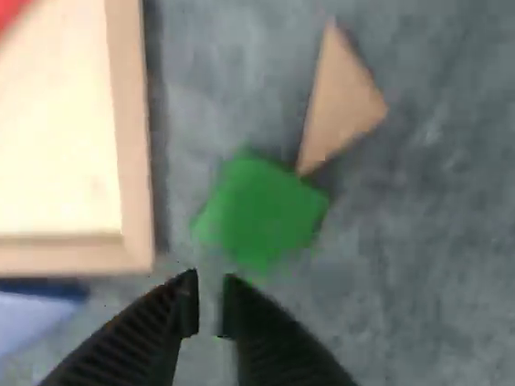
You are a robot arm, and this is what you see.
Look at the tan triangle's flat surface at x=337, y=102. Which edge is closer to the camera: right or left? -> The left edge.
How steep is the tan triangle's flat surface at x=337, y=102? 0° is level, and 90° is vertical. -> 3°.
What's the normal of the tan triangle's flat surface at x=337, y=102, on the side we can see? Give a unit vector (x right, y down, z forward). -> [0.07, 0.16, -0.98]
